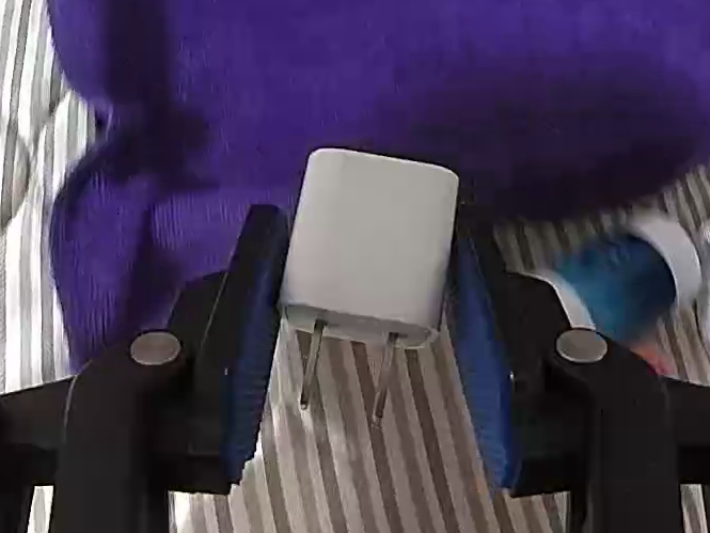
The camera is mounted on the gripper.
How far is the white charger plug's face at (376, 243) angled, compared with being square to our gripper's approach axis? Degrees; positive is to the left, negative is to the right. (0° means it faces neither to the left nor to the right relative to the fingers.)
-1
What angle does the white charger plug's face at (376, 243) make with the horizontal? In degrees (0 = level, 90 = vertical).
10°.
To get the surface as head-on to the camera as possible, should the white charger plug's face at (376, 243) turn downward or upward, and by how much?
Turn it downward by 12°.
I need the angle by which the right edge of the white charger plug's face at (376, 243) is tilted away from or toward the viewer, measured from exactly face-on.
Away from the viewer by 3°.
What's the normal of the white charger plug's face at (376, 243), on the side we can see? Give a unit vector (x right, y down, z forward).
(0.01, -0.17, -0.99)
